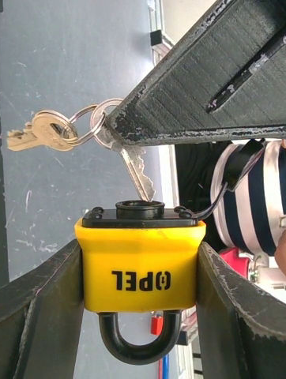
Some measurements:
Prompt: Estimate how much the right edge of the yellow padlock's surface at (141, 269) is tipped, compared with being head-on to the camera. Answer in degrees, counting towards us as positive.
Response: -1

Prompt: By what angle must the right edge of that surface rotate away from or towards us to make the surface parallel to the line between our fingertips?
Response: Turn it towards us by 3°.

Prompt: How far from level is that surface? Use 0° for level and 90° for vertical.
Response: 59°.

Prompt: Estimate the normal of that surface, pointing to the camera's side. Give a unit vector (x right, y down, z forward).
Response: x=0.01, y=-0.04, z=-1.00

